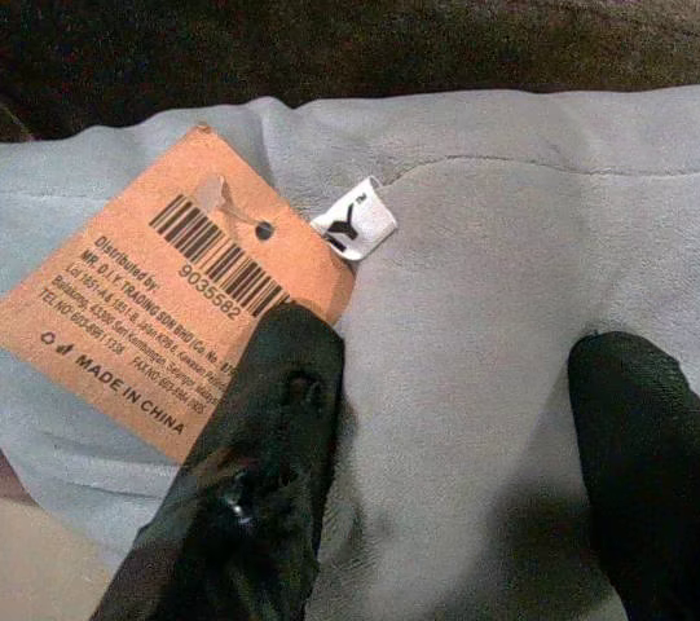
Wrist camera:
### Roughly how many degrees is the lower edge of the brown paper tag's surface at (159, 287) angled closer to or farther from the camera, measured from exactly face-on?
closer by 3°

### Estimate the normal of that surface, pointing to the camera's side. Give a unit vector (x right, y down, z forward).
x=0.26, y=-0.02, z=-0.97

